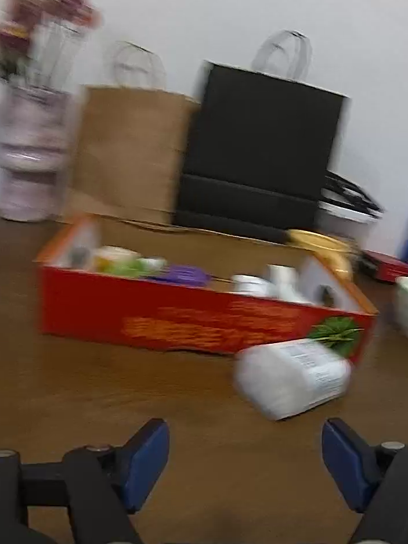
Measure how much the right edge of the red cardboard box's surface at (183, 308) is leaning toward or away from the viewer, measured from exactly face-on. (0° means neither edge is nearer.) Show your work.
Normal (right, down, forward): [0.05, 0.36, -0.93]
Result: 1 degree away
